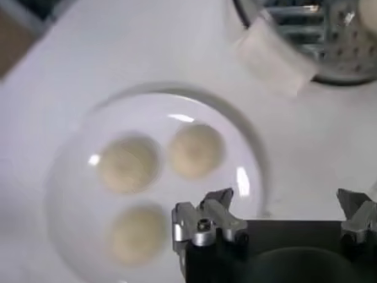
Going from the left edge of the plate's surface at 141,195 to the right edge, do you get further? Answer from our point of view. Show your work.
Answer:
Normal (right, down, forward): [-0.08, 0.03, -1.00]
Result: Nope.
